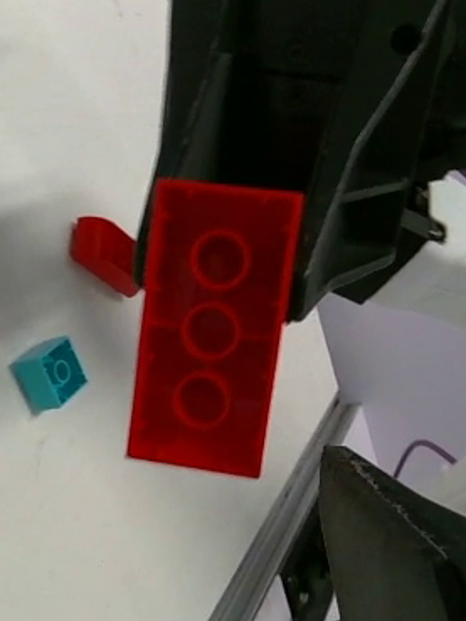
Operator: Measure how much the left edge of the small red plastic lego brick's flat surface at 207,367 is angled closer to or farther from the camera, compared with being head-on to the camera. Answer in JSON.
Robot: {"direction": "farther", "degrees": 7}
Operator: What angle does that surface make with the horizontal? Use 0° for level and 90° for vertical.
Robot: 70°
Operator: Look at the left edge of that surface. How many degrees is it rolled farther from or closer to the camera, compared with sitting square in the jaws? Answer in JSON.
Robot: {"direction": "farther", "degrees": 9}
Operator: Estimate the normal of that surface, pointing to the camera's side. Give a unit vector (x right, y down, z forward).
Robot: x=-0.08, y=0.05, z=-1.00
